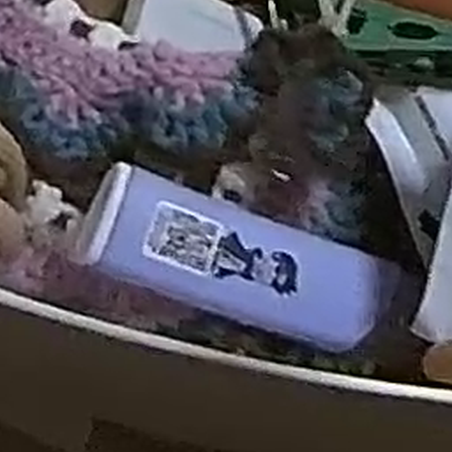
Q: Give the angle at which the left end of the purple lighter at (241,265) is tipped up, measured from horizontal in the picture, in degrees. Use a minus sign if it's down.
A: 20
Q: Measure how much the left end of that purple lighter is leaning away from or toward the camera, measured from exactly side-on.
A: 25 degrees toward the camera
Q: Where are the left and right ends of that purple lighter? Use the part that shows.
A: (90,205) and (396,316)
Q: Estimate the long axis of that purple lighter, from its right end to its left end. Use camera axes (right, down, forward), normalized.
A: x=-0.85, y=-0.36, z=-0.39
